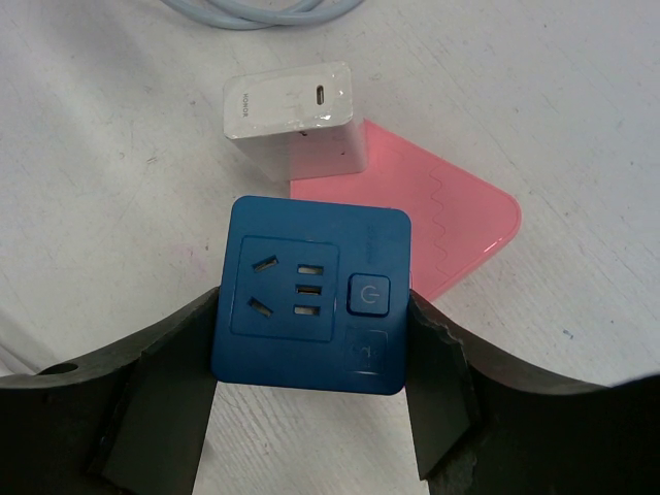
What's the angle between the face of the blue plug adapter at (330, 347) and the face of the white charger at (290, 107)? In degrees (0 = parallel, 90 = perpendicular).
13 deg

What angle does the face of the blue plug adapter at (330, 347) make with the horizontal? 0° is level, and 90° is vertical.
6 deg

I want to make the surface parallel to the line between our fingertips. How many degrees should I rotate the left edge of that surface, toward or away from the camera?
turn it away from the camera by 2 deg

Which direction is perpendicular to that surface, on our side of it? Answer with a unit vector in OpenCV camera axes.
[0.04, -0.29, -0.96]

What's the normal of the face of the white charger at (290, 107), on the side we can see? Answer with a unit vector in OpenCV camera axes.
[-0.17, -0.19, -0.97]

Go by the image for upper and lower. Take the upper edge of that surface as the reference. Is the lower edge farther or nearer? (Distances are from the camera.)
nearer

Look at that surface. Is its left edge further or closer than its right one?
further

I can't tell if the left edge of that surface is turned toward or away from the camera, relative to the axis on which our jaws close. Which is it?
away

